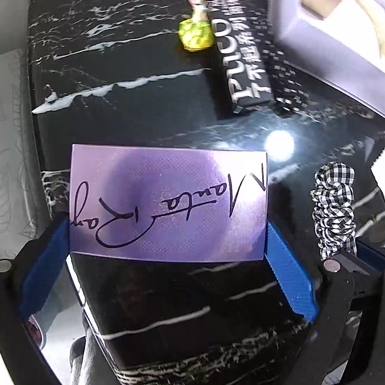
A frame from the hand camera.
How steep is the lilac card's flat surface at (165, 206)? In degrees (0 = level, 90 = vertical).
5°
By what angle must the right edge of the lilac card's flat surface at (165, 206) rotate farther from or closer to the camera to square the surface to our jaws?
Turn it farther from the camera by 2°
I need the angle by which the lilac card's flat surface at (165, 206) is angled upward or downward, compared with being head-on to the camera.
Down by 4°
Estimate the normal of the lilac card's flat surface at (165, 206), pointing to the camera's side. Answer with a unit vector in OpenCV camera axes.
(0.09, 0.01, -1.00)
